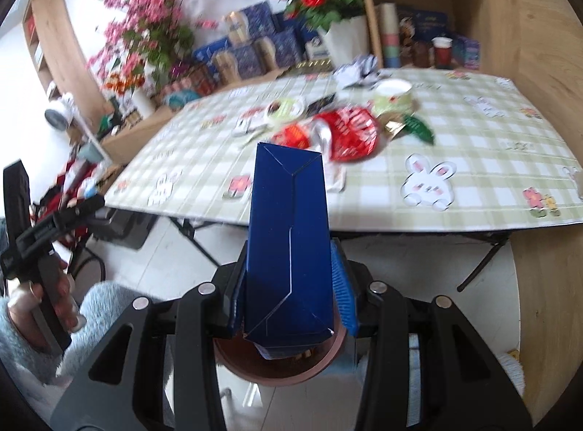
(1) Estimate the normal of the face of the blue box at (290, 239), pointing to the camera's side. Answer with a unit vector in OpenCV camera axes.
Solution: (0.25, -0.45, -0.86)
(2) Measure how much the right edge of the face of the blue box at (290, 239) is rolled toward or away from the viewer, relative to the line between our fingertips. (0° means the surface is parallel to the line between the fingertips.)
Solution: away by 14 degrees
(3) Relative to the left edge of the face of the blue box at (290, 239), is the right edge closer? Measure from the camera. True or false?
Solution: false
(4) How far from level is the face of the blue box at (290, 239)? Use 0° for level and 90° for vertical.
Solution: 31 degrees
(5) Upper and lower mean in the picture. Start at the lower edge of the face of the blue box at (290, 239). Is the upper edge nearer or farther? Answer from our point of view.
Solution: farther
